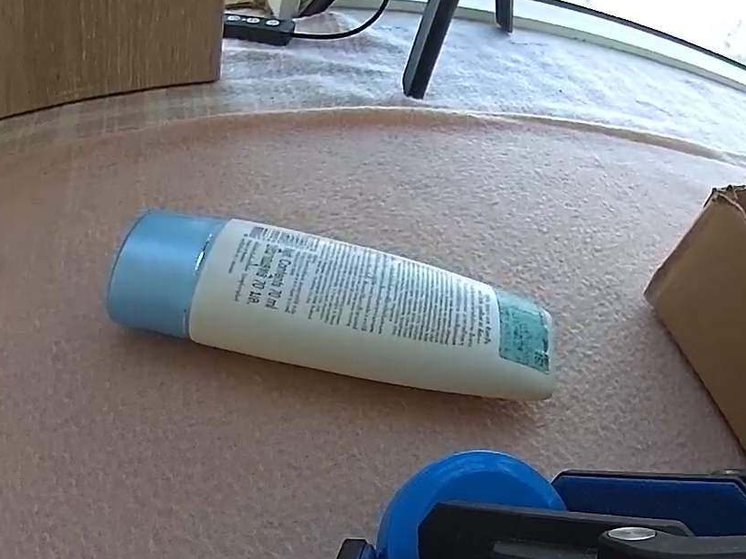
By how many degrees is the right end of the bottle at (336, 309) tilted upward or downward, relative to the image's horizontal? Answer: down by 12°
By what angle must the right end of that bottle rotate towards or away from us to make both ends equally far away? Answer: turn it towards us by 1°
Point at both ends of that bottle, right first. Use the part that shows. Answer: (558, 363) and (113, 264)
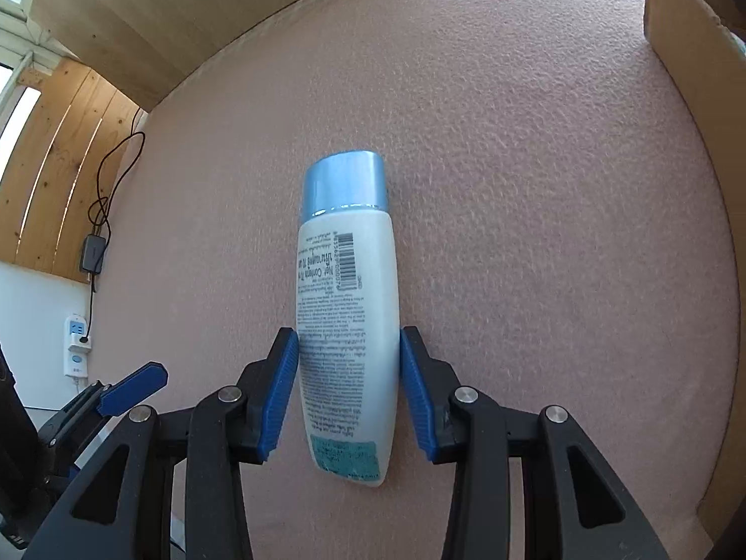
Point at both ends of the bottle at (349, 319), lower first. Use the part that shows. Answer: (351, 486) and (347, 150)
